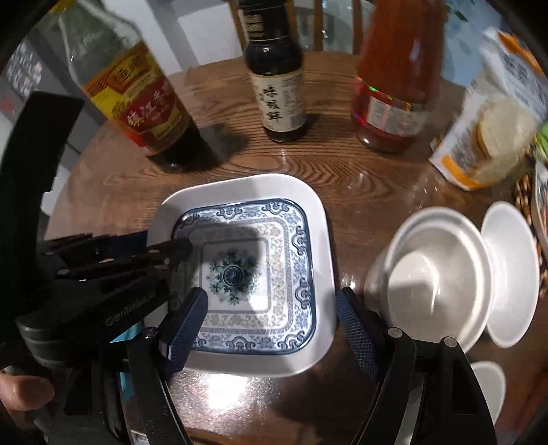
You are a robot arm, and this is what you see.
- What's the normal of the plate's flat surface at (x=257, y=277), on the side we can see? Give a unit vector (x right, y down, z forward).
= [-0.16, -0.34, -0.93]
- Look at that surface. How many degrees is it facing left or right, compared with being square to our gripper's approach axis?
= Left by 11°
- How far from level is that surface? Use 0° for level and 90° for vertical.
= 2°
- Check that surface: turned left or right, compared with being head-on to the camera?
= Left
